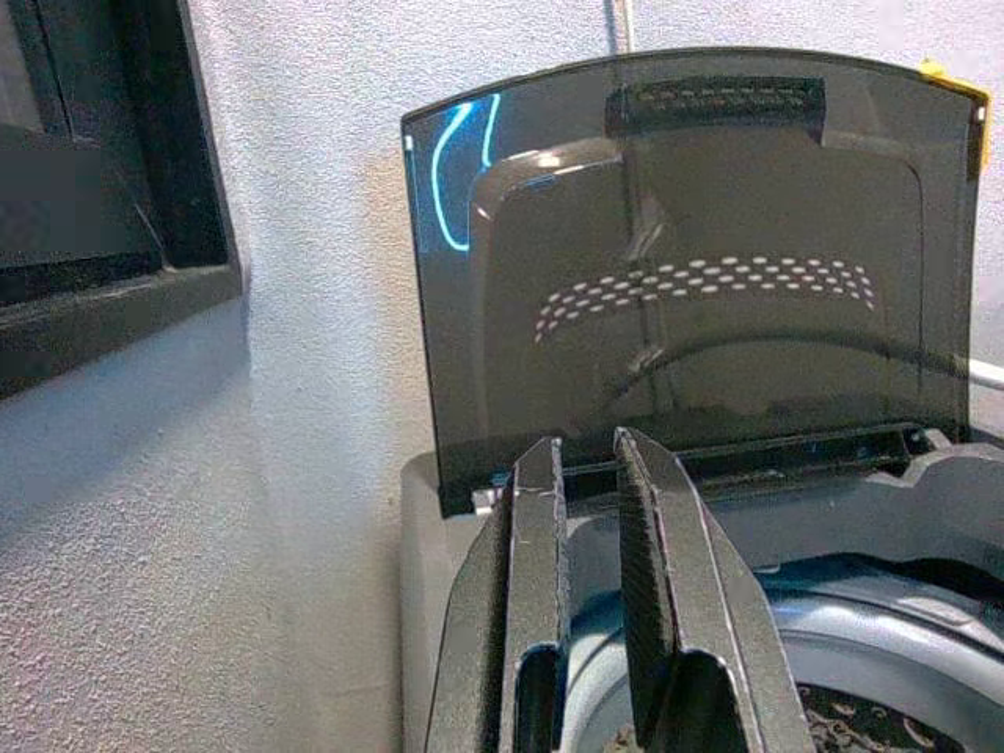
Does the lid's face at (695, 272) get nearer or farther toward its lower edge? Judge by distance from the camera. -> Farther.
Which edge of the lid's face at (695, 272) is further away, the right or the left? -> The right edge.
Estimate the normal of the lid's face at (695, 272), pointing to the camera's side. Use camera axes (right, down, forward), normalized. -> [0.15, 0.30, -0.94]
